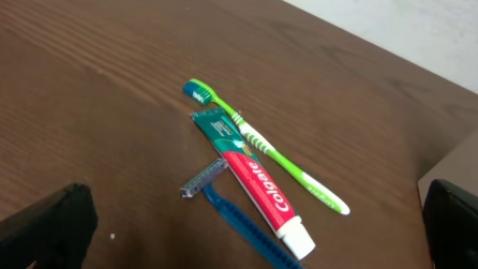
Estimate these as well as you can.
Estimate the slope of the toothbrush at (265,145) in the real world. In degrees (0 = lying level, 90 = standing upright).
1 degree.
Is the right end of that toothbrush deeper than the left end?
Nope.
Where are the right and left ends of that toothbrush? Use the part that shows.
(346,216) and (189,79)
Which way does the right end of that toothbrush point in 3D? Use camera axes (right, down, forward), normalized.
[0.73, 0.64, -0.24]
